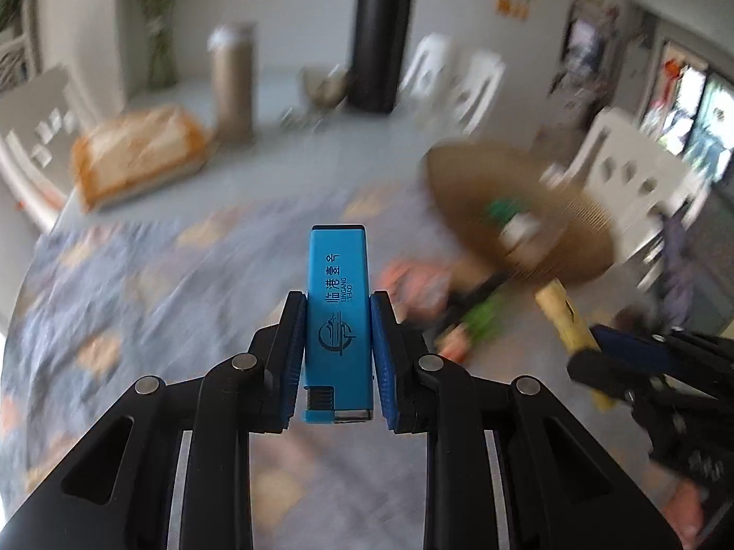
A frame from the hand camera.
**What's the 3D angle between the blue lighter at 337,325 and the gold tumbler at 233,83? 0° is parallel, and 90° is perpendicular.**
77 deg

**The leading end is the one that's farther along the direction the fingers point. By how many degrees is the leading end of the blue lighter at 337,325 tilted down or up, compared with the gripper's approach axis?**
up by 35 deg

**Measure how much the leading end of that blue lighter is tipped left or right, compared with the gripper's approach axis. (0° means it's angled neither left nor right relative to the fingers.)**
0 deg

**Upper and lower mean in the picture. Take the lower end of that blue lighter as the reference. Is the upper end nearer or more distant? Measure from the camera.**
more distant

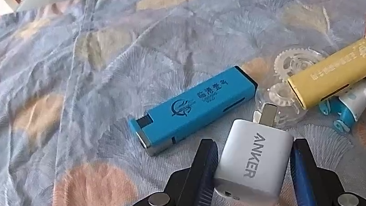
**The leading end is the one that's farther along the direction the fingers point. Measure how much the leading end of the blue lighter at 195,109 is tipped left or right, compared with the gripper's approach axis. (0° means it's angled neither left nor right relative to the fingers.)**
right by 51 deg

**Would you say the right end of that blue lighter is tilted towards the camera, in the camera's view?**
no

